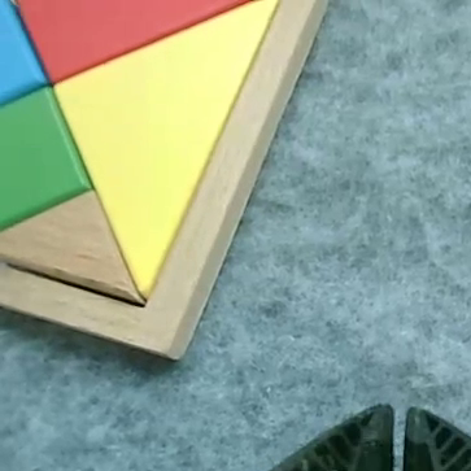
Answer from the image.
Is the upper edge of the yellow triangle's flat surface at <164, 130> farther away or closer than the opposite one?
Farther away.
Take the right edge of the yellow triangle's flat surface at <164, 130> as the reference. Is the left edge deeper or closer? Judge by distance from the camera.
Deeper.
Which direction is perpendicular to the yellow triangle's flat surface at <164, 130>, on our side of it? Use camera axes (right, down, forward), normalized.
(-0.27, -0.39, -0.88)
